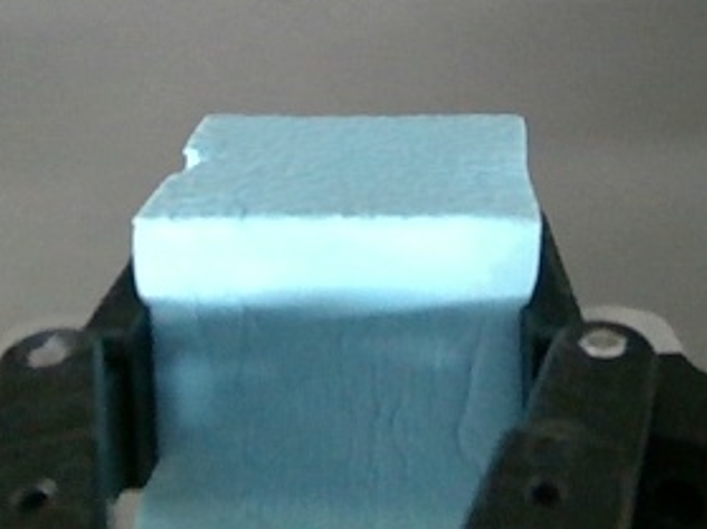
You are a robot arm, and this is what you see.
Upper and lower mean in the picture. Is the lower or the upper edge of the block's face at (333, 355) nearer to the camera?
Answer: the upper edge
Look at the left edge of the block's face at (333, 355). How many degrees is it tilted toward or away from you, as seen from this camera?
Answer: away from me by 6°
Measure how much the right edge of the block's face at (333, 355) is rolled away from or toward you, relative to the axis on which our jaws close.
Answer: toward me by 1°
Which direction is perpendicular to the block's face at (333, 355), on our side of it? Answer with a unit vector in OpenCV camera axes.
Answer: [-0.08, 0.38, -0.92]
